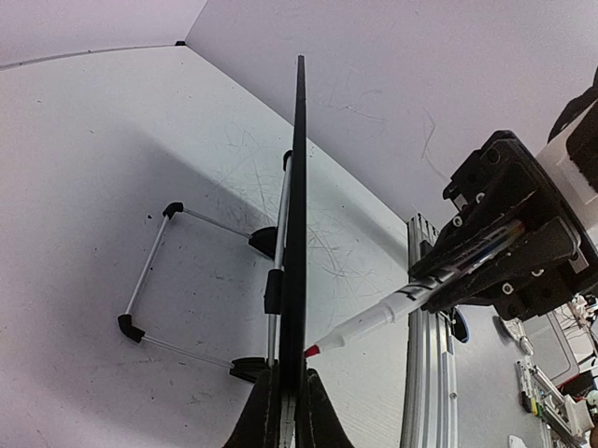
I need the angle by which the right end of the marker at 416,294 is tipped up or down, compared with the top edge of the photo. 31 deg up
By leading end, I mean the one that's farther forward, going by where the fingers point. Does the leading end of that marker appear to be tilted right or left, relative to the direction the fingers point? Right
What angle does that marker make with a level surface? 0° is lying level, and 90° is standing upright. 45 deg
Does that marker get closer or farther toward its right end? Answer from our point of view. Farther
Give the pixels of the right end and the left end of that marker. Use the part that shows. 522,223 and 303,353
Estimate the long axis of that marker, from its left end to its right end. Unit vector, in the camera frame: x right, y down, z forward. [0.90, -0.42, 0.12]
